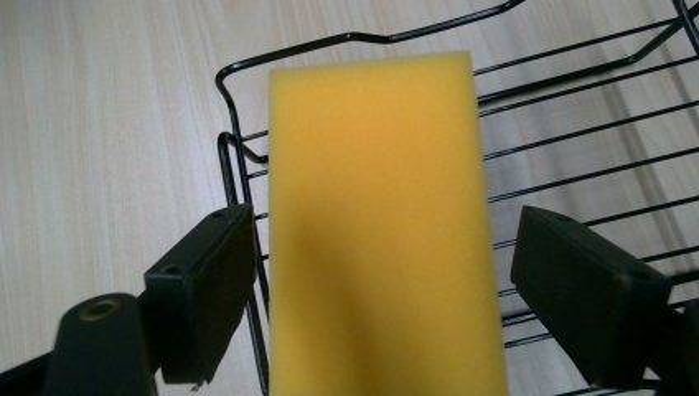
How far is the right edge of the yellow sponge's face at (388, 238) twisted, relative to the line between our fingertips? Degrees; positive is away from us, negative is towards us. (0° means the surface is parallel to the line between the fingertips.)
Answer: -6
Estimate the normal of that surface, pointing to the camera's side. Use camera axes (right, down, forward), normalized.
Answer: (-0.09, -0.20, -0.98)
